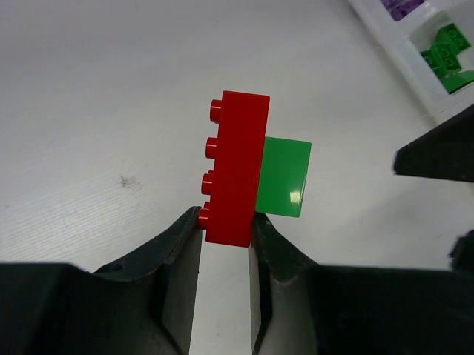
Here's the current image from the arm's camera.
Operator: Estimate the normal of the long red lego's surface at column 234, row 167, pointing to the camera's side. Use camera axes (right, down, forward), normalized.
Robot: x=-0.13, y=0.11, z=-0.99
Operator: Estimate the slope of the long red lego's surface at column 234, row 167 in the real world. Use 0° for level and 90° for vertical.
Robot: 30°.
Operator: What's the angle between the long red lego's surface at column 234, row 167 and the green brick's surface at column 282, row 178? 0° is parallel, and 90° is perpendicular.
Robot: 3°.
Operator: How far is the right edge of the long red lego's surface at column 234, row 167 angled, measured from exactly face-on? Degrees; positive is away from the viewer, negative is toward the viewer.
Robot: -8
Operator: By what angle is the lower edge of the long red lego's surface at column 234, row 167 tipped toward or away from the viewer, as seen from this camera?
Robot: 4° away.
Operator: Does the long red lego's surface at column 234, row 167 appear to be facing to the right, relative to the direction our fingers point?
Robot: No.
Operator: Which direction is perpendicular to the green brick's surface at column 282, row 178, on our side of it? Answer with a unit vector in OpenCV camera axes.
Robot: x=-0.08, y=0.12, z=-0.99
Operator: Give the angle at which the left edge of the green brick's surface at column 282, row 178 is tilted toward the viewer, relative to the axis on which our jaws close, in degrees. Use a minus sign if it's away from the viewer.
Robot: -5
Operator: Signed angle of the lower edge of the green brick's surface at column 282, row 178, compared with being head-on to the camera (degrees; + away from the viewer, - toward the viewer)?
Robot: 7
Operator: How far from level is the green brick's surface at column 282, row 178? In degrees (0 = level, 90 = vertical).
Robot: 28°.
